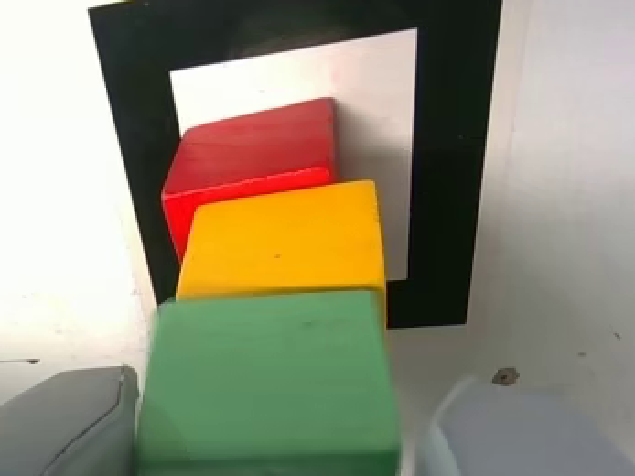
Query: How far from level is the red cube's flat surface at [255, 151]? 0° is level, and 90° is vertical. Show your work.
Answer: Normal (right, down, forward): [-0.14, -0.86, -0.49]
Up: [0.00, 0.49, -0.87]
Result: 90 deg
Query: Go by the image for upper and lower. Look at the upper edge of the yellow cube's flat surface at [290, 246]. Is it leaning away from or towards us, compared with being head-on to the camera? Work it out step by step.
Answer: Normal (right, down, forward): [-0.10, -0.86, -0.51]
Result: Away from us
